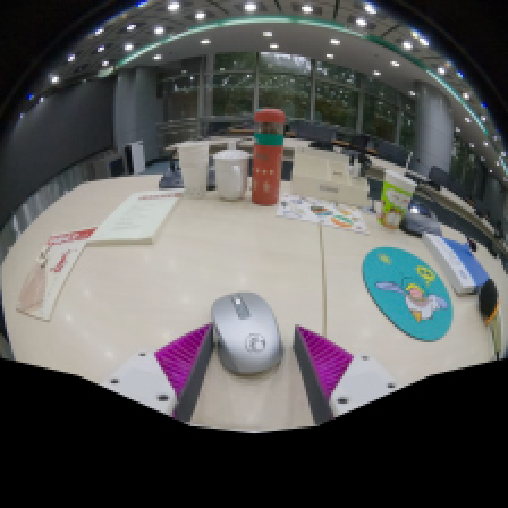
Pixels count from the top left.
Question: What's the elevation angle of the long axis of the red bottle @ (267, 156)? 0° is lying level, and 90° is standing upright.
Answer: 87°

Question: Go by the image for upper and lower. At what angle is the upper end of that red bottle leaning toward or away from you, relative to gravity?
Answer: away from me by 3°

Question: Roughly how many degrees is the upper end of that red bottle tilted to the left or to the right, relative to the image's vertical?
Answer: to the right by 4°

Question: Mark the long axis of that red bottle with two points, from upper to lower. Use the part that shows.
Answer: (270, 109) and (264, 205)

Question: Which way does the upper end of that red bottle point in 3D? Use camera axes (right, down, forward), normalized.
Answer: x=0.04, y=-0.81, z=-0.58

